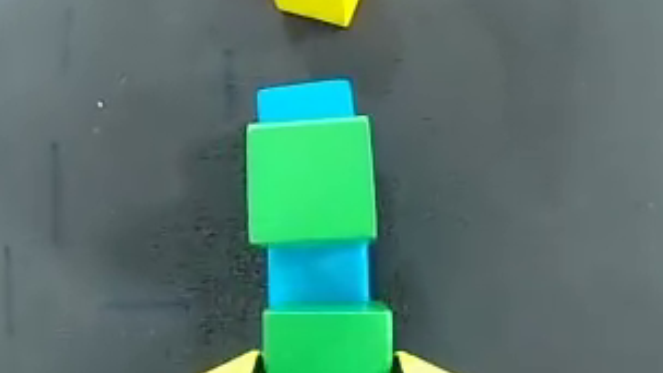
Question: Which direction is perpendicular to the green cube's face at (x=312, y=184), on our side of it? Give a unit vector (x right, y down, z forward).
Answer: [-0.05, -0.17, -0.98]

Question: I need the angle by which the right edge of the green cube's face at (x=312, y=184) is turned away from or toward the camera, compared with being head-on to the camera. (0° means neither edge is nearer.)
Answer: 5 degrees toward

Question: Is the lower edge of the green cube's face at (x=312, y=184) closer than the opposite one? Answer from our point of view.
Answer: yes

